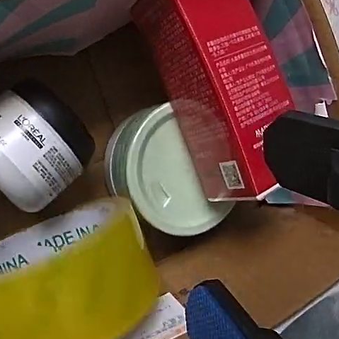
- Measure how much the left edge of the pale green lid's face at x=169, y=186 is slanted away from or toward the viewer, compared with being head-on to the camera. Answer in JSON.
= {"direction": "toward", "degrees": 23}
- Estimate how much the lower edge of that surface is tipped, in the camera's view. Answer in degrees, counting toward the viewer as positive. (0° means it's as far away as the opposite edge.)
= -4
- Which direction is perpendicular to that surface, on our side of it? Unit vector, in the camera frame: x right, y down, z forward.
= x=0.39, y=0.02, z=-0.92
